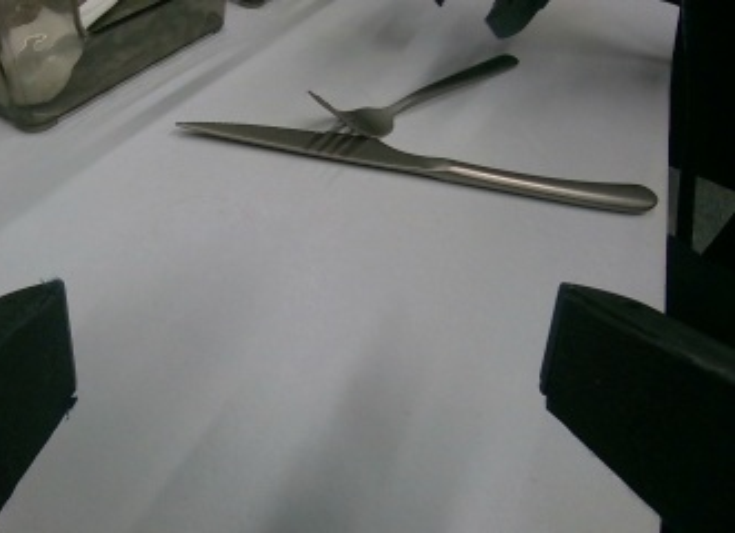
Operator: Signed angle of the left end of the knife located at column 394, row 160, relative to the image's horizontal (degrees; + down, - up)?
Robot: -11
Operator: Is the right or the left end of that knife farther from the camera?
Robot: The right end.
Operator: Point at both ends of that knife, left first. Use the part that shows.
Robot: column 179, row 120 and column 653, row 209
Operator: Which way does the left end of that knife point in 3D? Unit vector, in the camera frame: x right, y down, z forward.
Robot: [-0.96, -0.18, -0.21]
